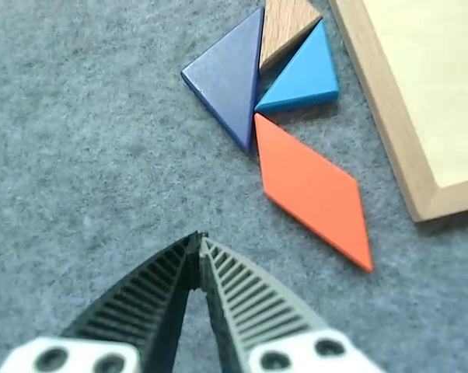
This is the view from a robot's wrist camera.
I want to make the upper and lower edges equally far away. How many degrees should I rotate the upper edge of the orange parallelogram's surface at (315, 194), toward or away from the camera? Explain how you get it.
Normal (right, down, forward): x=-0.18, y=-0.16, z=-0.97
Result: turn it toward the camera by 8°
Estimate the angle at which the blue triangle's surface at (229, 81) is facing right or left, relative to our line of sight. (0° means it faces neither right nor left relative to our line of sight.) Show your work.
Normal (right, down, forward): x=-0.16, y=-0.16, z=-0.97
Result: left by 11°
